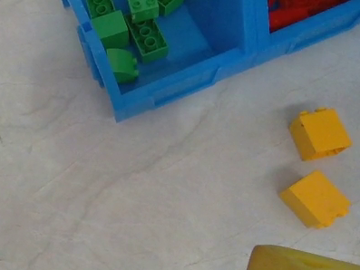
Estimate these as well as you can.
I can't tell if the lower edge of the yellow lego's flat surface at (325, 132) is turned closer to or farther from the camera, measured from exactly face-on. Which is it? Closer to the camera.
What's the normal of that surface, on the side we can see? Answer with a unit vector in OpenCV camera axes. x=0.04, y=-0.34, z=-0.94
